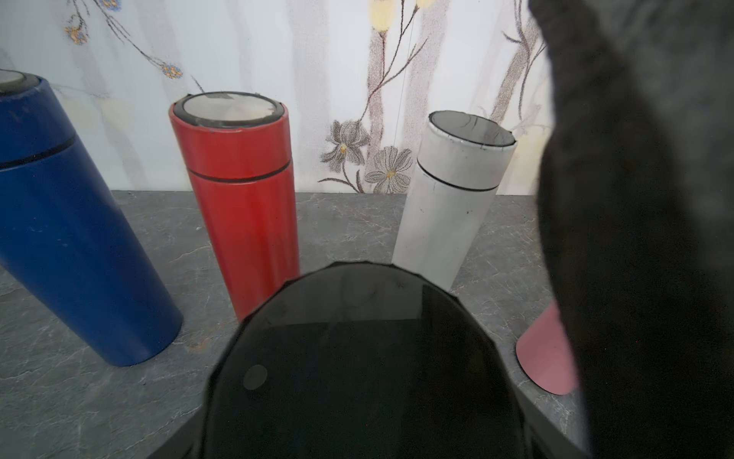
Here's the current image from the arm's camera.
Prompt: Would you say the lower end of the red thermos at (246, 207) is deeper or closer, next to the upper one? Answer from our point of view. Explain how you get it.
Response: Ends: lower (266, 311); upper (225, 91)
Axis, upper to lower (right, down, forward): x=-0.11, y=0.79, z=0.60
Result: Deeper.

